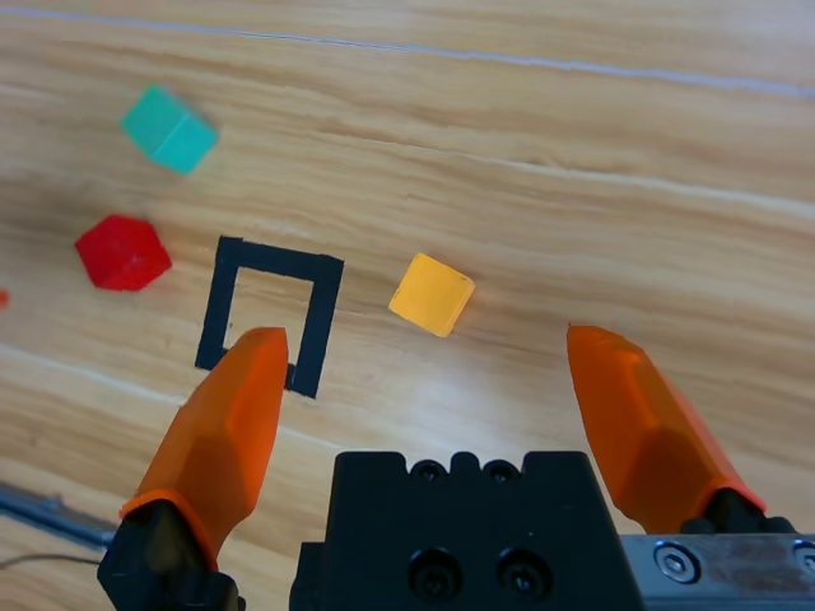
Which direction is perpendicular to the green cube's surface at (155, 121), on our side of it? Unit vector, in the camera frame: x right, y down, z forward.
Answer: x=-0.20, y=-0.04, z=-0.98
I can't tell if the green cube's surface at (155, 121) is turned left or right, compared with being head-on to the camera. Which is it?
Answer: left
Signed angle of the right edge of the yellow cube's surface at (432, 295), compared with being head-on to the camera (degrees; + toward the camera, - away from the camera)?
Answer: 8
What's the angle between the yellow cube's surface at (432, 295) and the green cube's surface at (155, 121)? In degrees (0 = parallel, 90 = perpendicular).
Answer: 1°
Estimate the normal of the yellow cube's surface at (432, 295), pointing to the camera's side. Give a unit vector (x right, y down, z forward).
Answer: x=-0.19, y=-0.02, z=-0.98
